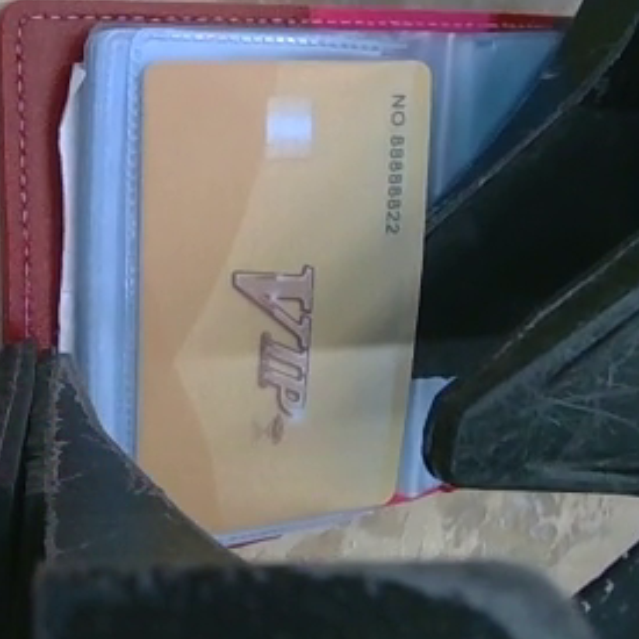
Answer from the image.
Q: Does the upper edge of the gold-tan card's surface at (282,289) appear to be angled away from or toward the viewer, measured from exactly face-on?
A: Toward.
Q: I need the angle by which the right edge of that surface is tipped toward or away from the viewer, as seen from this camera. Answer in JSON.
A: {"direction": "away", "degrees": 28}
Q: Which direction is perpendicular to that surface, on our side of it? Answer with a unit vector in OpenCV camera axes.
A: x=0.49, y=0.28, z=-0.83
